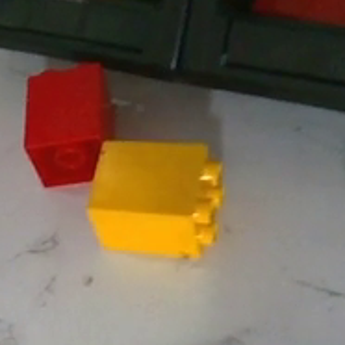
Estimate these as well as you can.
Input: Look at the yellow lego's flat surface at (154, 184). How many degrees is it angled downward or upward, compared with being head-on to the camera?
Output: upward by 33°
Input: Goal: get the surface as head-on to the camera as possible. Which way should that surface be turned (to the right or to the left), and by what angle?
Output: turn it to the right by 9°
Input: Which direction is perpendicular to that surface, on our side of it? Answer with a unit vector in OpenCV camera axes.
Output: [-0.11, -0.55, -0.83]
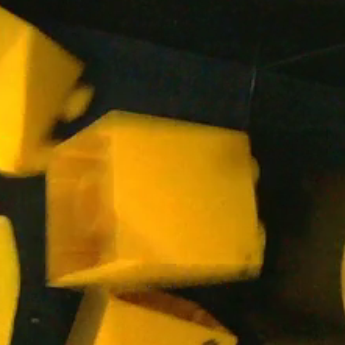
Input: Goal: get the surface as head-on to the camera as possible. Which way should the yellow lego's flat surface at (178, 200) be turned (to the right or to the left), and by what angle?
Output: turn it to the left by 31°
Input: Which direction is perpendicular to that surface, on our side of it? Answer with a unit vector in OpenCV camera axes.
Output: [0.51, -0.13, -0.85]
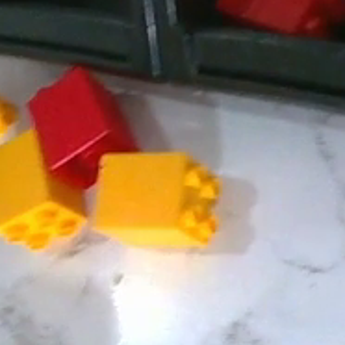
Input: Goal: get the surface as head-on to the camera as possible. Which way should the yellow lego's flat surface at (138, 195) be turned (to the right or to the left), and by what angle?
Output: turn it to the right by 27°
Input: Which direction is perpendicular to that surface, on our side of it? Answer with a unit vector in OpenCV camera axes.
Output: [-0.40, -0.31, -0.86]
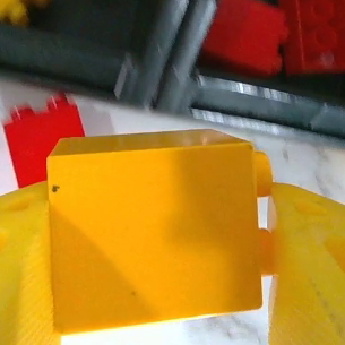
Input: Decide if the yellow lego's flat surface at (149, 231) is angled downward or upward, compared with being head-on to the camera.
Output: downward
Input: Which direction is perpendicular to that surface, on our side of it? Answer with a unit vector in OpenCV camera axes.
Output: [0.12, 0.19, -0.97]
